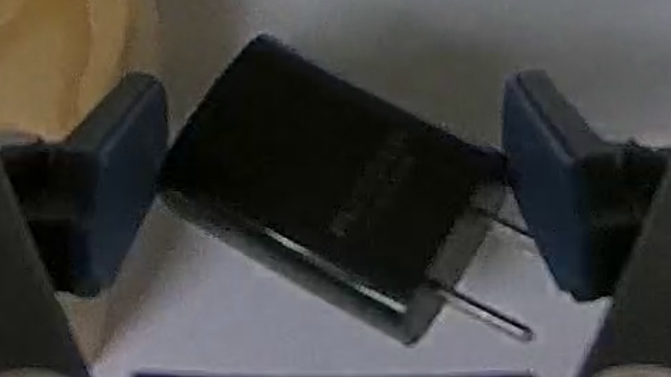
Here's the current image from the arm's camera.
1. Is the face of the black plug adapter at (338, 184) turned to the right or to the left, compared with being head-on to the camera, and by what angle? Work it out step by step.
Normal (right, down, forward): (-0.05, -0.37, -0.93)
Result: 3° left
